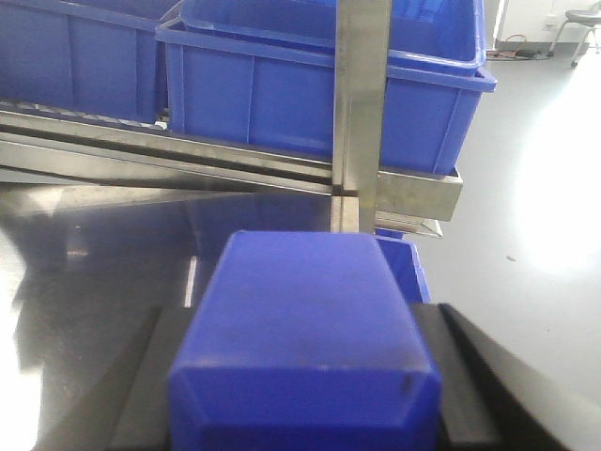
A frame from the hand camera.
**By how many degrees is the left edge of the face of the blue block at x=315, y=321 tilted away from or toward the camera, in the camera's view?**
0°

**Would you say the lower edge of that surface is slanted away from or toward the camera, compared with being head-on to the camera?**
toward the camera

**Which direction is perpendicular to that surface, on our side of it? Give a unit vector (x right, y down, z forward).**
[-0.02, -0.93, -0.37]

